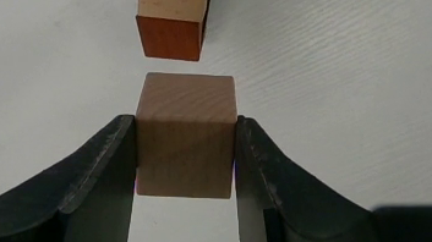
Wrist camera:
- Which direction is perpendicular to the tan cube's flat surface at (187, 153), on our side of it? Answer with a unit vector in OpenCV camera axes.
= [0.02, 0.48, -0.88]
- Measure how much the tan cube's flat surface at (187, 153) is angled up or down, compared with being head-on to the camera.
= 32 deg down
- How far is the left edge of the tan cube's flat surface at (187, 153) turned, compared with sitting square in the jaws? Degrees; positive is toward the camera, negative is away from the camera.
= 0
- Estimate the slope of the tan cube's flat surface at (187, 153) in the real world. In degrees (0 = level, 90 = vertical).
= 5 deg
